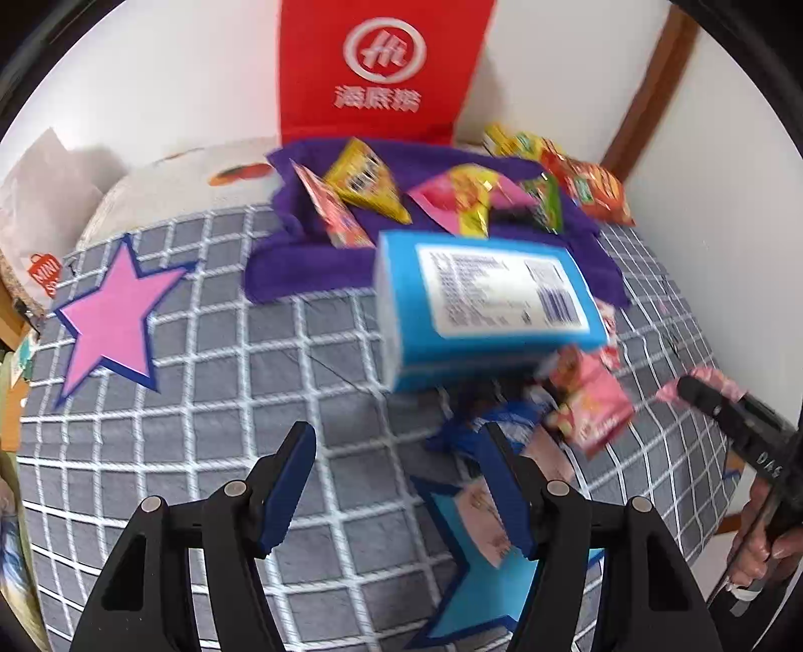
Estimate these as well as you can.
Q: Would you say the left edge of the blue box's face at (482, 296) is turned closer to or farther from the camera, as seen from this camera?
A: Closer to the camera
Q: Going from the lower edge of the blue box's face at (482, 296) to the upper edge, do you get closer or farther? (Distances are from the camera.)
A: Farther
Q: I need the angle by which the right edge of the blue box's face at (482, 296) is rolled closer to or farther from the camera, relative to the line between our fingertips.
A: 8° farther from the camera
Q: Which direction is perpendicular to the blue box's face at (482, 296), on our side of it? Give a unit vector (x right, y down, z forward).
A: [0.17, -0.48, -0.86]
